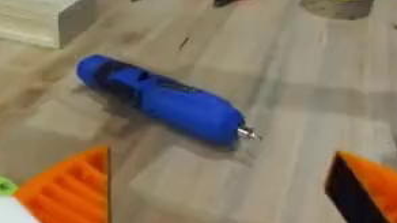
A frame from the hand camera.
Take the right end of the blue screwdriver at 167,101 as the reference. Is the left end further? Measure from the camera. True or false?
True

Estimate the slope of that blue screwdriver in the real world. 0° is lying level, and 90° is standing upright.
1 degree

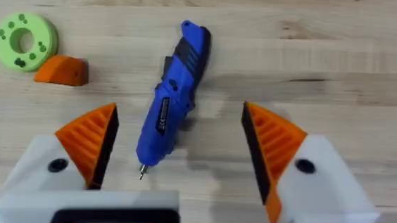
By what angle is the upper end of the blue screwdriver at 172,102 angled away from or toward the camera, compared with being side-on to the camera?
Away by 1 degree

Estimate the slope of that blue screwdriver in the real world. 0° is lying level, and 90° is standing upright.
3 degrees

